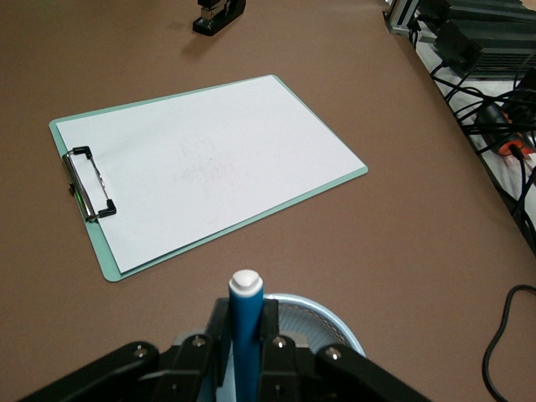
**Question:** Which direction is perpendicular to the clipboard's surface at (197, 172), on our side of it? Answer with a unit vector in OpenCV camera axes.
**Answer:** x=0.16, y=-0.62, z=-0.77

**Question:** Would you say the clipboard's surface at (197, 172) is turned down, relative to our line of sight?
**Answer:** no

